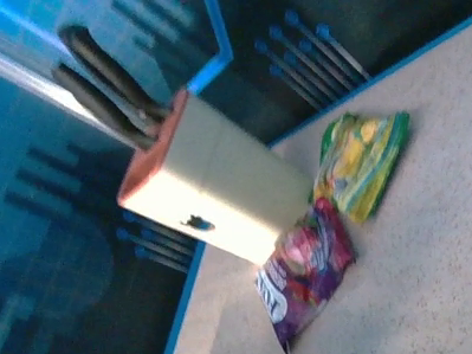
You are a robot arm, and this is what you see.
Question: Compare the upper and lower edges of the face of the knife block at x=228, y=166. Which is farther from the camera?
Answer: the upper edge

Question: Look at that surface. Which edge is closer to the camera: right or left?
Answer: the left edge

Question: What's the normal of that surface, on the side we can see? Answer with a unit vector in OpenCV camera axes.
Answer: [0.52, -0.28, -0.81]

